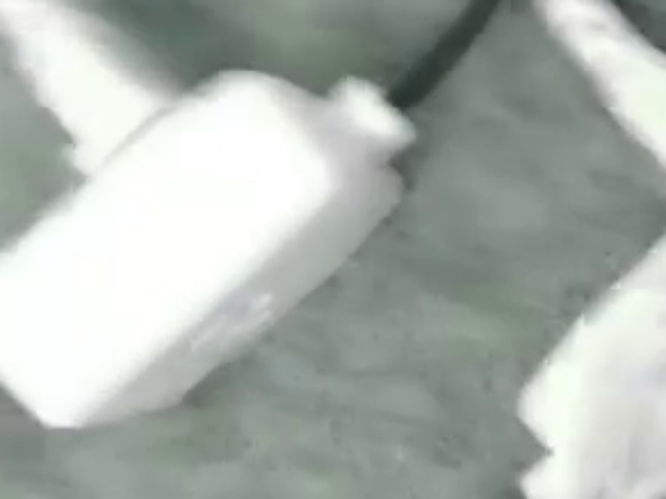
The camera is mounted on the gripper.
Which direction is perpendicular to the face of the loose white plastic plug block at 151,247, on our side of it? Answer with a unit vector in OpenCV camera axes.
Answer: (-0.32, 0.01, -0.95)
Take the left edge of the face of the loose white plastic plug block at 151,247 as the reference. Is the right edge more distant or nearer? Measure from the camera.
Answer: Nearer
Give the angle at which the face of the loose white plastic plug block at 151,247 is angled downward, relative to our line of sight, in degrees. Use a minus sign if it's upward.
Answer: 1
